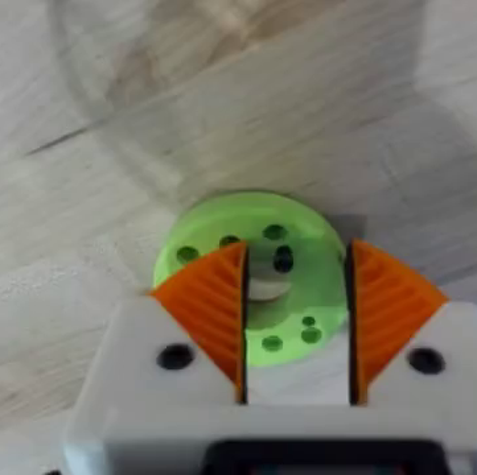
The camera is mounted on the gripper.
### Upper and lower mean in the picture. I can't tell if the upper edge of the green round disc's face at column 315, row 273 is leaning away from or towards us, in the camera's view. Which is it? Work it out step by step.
Normal (right, down, forward): [-0.10, 0.51, -0.86]
Result: towards

